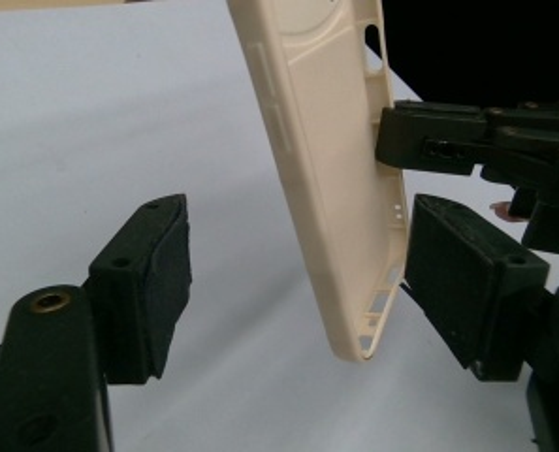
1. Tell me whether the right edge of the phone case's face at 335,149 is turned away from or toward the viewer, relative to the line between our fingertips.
away
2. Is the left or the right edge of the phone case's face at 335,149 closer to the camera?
the left edge
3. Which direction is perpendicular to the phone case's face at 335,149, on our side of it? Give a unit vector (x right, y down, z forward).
(0.85, -0.02, -0.52)
